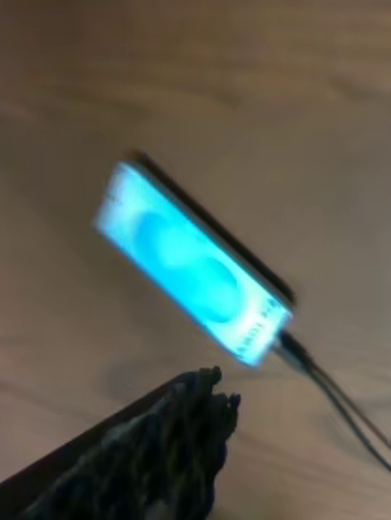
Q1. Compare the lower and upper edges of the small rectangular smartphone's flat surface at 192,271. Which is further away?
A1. Lower

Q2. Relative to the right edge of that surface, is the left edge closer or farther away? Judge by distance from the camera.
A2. Farther away

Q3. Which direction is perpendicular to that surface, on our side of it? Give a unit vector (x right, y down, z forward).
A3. [-0.69, 0.40, -0.60]

